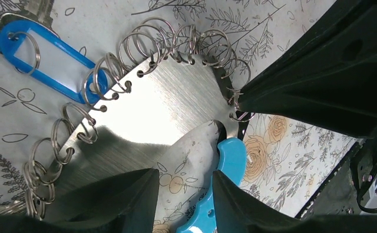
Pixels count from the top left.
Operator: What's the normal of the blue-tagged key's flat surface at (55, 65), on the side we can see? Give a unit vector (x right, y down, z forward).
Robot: (0.52, 0.06, -0.85)
